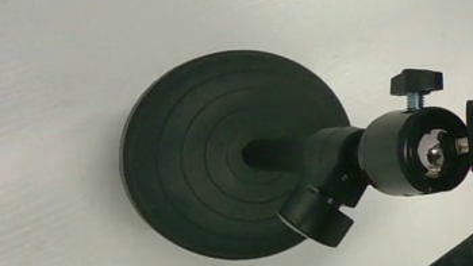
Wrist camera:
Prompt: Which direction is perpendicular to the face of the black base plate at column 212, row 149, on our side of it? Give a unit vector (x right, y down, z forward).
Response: (0.20, 0.01, -0.98)

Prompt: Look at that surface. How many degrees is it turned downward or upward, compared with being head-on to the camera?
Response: downward by 2°

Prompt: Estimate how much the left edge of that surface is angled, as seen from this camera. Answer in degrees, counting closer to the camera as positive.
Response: 10

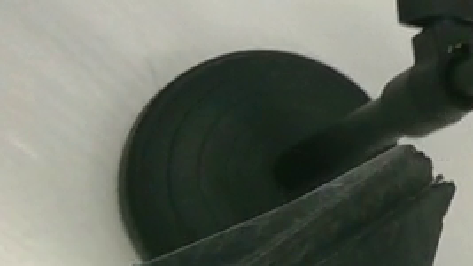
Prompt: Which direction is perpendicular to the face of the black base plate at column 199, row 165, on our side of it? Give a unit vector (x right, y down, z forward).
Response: (0.22, -0.19, -0.96)

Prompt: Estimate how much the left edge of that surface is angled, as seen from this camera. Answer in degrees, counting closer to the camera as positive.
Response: 11

